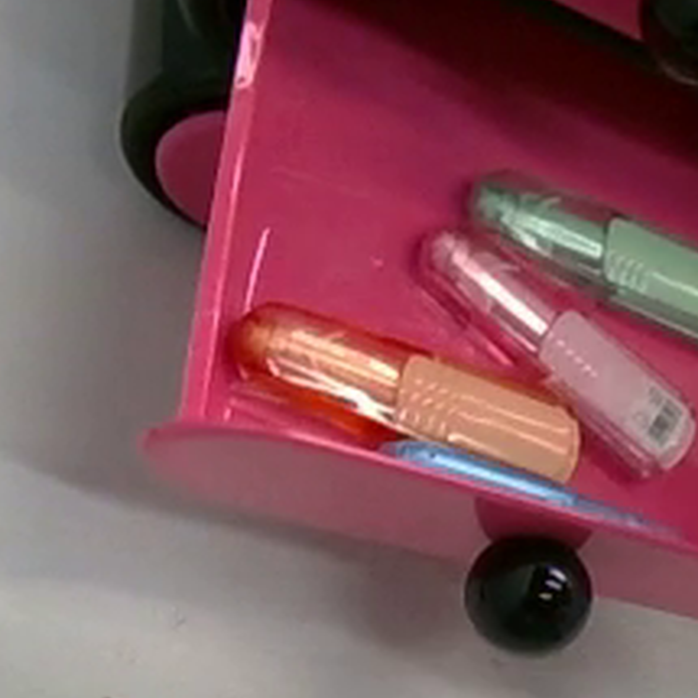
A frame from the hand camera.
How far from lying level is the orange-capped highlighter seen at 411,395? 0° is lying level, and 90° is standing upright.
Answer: 2 degrees
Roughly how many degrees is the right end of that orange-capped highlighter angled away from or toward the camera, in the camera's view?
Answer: 15 degrees away
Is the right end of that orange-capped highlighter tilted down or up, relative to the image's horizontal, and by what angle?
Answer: 17 degrees down
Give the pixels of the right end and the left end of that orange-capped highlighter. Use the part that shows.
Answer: 580,447 and 229,339
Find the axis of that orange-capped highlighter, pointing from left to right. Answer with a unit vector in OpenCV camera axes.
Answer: [0.94, 0.28, 0.20]
